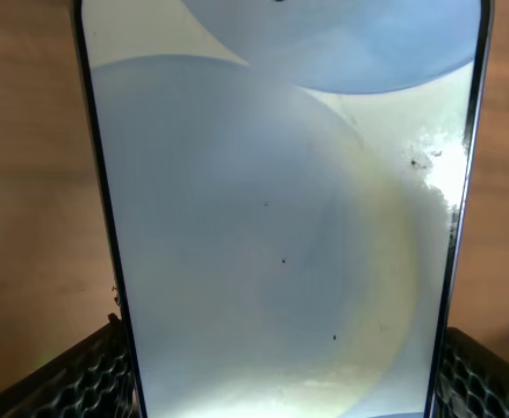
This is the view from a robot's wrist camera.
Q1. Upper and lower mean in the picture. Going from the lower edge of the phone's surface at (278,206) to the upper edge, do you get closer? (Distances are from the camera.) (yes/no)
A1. yes

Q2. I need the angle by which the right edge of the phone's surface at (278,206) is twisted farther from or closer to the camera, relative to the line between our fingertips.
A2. farther by 1°

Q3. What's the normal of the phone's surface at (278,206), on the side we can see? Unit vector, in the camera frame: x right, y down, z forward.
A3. [-0.08, 0.29, -0.95]

